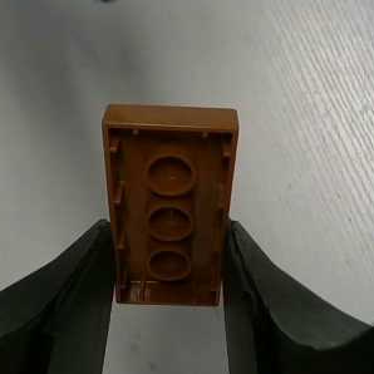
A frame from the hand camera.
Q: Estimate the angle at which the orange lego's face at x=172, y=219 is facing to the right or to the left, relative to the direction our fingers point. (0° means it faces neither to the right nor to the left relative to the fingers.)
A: 1 deg to the left
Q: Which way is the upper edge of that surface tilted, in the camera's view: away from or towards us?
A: Towards us
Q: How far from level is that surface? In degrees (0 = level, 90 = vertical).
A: 35 deg
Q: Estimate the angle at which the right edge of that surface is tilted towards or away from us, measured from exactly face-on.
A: 4 deg towards us
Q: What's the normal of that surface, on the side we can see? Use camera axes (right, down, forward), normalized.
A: x=-0.03, y=0.55, z=-0.83
